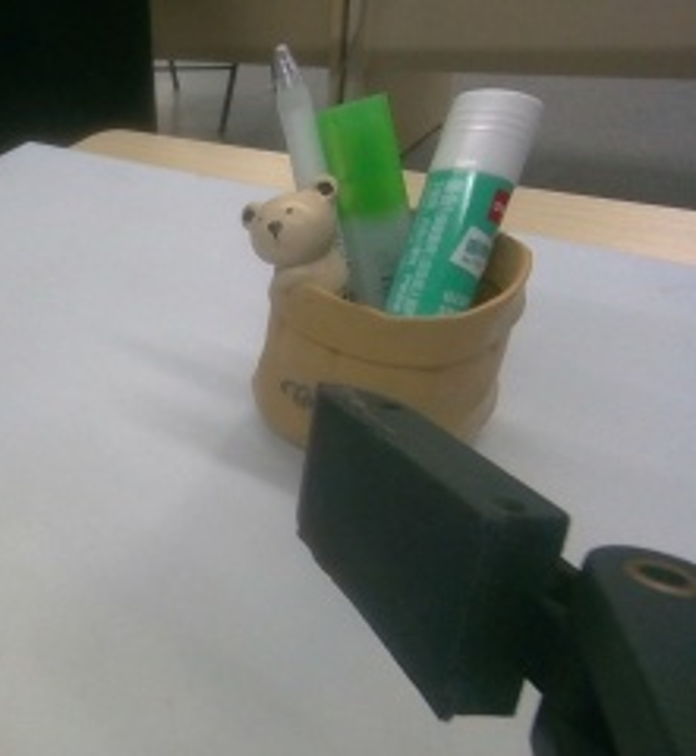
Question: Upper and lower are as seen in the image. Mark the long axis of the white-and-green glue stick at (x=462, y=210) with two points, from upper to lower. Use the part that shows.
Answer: (x=499, y=89) and (x=428, y=320)

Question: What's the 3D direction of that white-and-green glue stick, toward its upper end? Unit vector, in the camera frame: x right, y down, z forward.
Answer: [0.26, -0.96, 0.02]

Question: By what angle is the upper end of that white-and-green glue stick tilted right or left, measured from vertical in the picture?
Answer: Right by 17°

